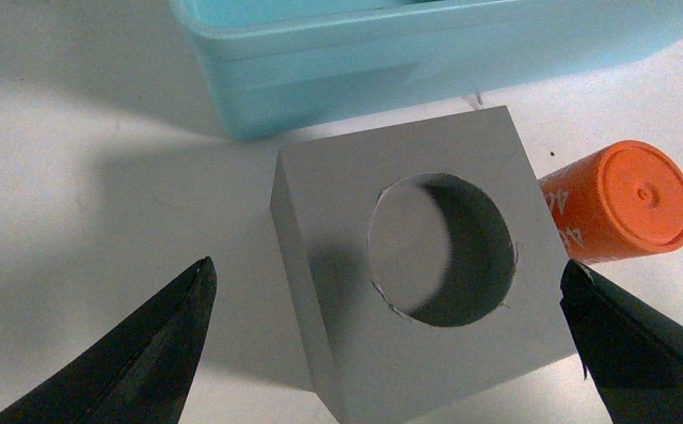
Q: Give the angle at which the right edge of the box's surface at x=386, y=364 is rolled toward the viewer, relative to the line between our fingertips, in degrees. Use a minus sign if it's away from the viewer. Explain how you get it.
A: Normal (right, down, forward): (0.19, -0.25, -0.95)
Line between the fingertips: (1.00, 0.02, 0.02)
Result: -10
